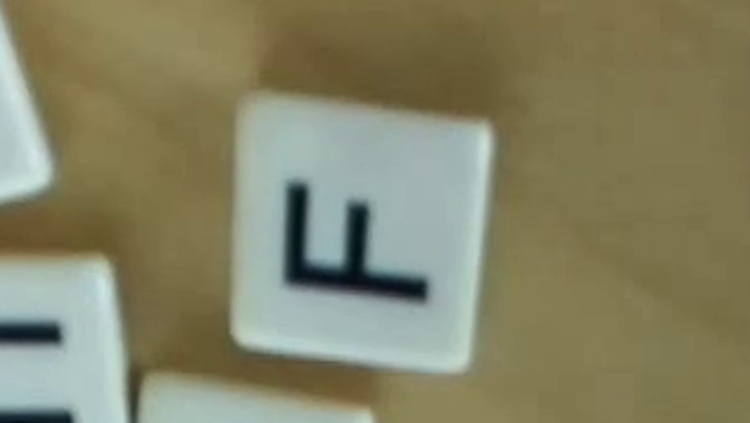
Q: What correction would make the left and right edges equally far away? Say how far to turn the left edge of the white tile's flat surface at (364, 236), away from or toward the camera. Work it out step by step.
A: Normal (right, down, forward): x=-0.06, y=0.18, z=-0.98
Result: turn it 4° toward the camera
